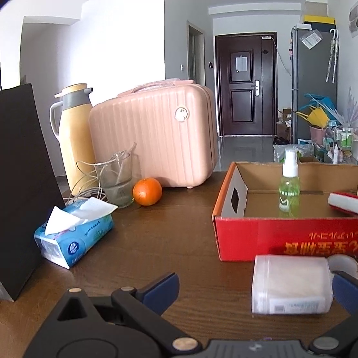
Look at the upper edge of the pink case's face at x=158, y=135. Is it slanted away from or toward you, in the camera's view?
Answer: toward
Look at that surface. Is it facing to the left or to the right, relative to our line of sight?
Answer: left
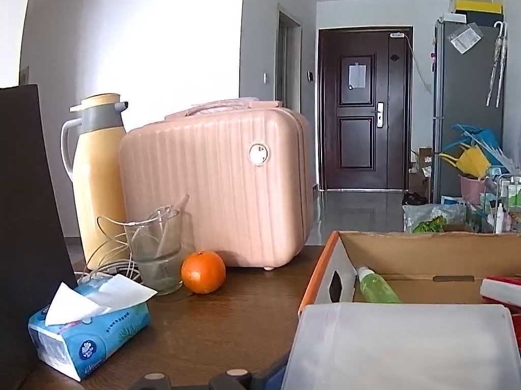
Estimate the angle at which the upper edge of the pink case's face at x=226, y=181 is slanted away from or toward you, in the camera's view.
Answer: toward by 11°
